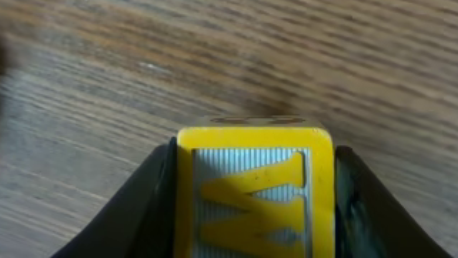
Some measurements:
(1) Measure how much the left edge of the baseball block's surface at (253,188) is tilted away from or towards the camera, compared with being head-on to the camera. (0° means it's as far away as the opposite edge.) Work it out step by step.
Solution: Normal (right, down, forward): [-0.11, 0.20, -0.97]
Result: 3 degrees away.
